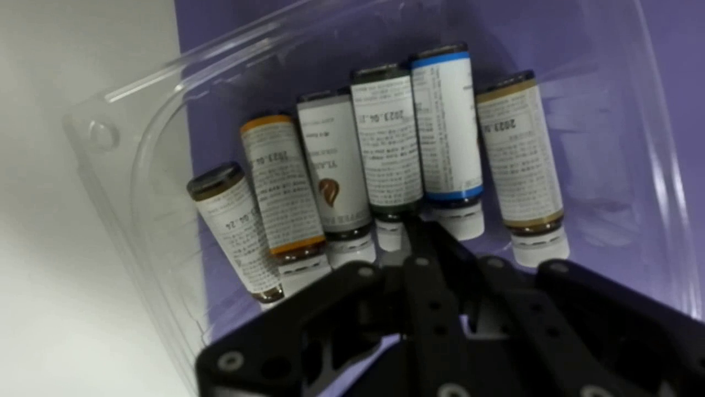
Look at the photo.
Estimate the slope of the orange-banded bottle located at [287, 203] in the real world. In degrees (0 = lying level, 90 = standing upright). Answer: 1°
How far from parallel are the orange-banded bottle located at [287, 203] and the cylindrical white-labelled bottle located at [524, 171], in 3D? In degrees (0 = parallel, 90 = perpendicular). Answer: 4°
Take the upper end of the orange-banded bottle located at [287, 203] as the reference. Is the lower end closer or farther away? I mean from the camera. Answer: farther away
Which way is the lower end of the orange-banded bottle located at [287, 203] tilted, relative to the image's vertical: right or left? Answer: right
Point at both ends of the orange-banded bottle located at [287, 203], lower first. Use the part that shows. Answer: [309, 289] and [264, 115]
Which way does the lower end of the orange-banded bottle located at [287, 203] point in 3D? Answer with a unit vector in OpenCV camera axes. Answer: [0.21, 0.95, 0.22]
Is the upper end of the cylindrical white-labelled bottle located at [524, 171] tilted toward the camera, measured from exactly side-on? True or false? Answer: true
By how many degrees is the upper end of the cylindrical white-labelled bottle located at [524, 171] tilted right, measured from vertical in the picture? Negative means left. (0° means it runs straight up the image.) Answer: -11
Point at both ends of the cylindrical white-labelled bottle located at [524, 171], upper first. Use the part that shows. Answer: [505, 76] and [543, 266]
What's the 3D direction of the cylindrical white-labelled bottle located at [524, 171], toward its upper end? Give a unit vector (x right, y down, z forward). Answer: [-0.28, -0.94, -0.21]
